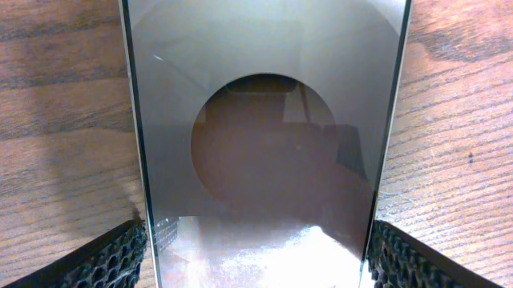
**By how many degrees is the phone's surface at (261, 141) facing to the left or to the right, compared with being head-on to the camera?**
6 degrees to the right.

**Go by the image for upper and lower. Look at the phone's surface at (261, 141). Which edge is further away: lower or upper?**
The lower edge.

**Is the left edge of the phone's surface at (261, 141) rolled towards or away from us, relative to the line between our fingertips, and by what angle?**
5 degrees towards us.

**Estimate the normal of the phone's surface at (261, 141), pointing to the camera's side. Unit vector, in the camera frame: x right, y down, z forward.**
x=0.07, y=0.31, z=-0.95

